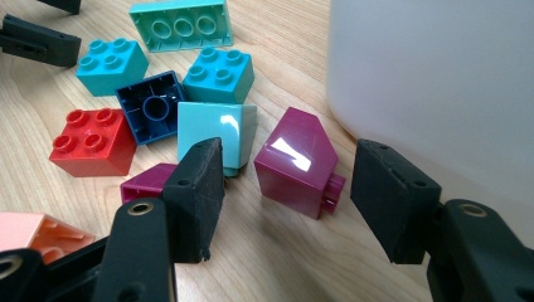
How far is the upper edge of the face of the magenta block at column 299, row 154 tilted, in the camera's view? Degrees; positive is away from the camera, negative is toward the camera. 31
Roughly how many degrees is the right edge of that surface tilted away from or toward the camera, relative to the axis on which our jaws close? toward by 5 degrees
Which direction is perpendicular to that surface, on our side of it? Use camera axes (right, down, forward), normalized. x=-0.08, y=-0.53, z=-0.84
